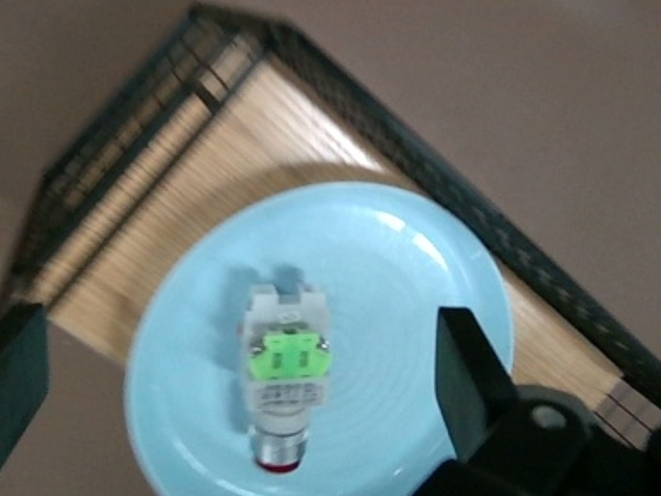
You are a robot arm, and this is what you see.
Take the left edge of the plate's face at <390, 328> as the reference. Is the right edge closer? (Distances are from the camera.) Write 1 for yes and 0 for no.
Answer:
0
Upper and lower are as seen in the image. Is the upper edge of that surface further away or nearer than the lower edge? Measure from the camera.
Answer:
Nearer.
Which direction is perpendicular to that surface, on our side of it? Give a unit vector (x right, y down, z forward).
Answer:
x=0.31, y=0.36, z=-0.88
